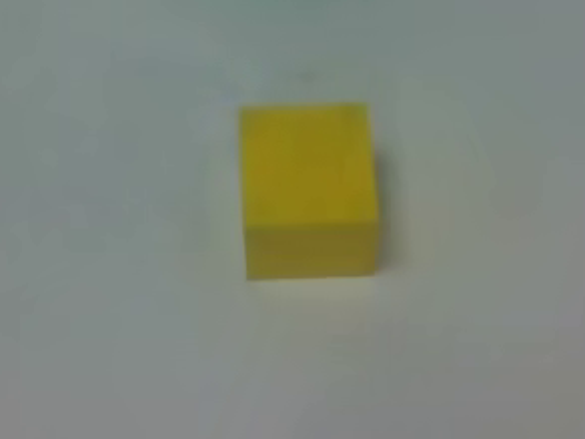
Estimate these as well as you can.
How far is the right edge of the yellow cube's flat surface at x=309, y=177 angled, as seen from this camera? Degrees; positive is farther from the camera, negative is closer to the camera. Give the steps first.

Normal (right, down, forward): (0.01, -0.42, -0.91)
Result: 1

